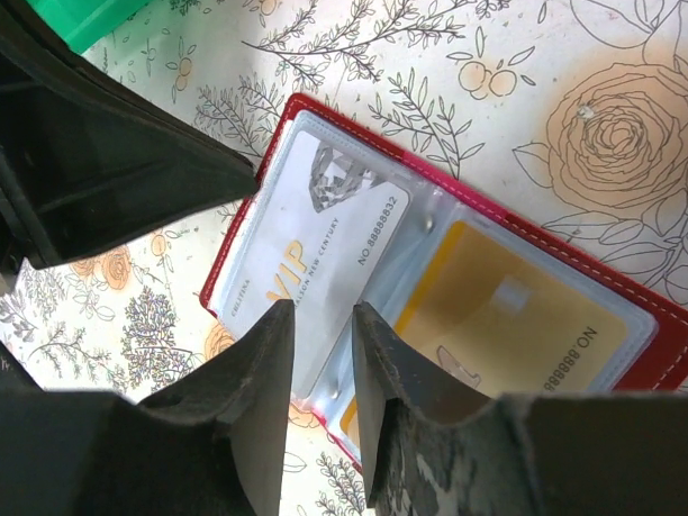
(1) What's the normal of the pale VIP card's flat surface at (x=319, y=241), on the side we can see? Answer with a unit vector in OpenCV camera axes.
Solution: [-0.56, 0.04, -0.83]
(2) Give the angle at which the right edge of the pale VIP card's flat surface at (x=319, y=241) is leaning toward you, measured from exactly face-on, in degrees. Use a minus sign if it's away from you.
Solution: 37
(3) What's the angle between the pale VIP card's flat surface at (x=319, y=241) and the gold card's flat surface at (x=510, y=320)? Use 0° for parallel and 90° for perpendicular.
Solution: 3°
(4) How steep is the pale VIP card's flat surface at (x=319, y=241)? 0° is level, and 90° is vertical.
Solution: 2°
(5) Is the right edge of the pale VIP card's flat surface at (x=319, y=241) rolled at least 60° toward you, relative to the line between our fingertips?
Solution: no
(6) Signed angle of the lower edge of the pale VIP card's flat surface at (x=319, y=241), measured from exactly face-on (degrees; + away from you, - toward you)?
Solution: 1
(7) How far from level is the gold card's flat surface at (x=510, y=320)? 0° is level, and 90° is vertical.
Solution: 4°
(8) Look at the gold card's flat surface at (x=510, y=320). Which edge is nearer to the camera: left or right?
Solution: right
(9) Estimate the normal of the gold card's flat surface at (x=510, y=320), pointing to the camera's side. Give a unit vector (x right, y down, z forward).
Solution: [-0.51, 0.03, -0.86]
